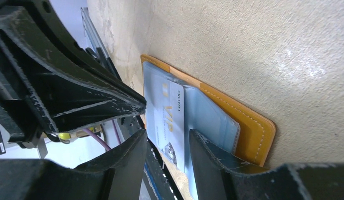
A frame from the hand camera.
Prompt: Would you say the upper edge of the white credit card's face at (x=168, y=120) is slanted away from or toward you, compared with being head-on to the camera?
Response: toward me

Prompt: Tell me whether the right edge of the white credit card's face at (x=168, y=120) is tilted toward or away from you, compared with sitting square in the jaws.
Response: toward me

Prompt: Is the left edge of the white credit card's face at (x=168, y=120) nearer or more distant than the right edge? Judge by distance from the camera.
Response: more distant

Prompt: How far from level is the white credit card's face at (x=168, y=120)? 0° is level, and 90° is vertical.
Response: 3 deg

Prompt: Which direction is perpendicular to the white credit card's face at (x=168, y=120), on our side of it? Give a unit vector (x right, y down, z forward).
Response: [-0.84, 0.23, -0.50]

